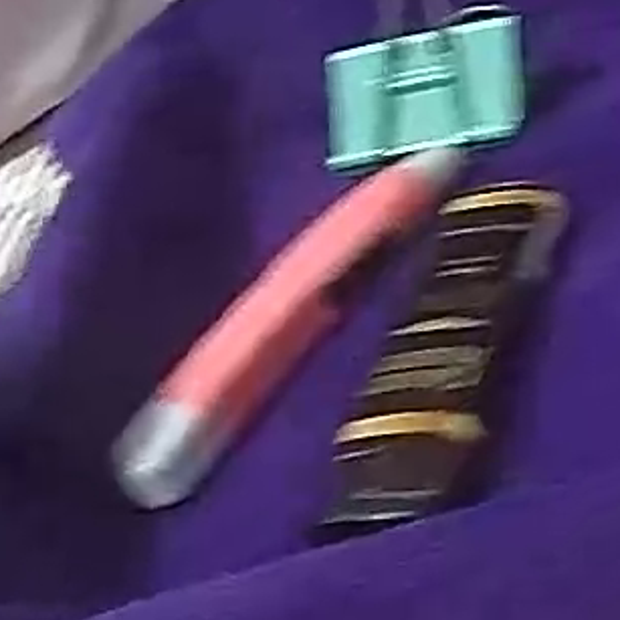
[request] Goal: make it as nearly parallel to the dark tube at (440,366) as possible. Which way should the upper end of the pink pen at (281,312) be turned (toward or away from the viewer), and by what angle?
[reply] turn it away from the viewer by 18°
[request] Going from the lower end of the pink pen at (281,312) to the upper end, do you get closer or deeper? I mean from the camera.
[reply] deeper
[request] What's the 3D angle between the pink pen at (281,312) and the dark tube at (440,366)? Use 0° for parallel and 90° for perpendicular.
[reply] 22°
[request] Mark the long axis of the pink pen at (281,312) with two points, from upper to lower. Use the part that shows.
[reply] (447,138) and (131,500)
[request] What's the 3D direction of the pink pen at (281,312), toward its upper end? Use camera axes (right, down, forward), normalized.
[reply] (0.62, -0.66, 0.42)
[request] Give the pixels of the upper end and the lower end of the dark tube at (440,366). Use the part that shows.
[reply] (519,176) and (374,561)
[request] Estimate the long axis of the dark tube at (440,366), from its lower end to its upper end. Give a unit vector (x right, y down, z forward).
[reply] (0.33, -0.65, 0.68)
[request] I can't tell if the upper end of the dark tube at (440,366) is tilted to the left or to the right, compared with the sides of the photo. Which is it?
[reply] to the right
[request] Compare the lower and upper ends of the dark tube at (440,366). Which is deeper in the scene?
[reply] the upper end
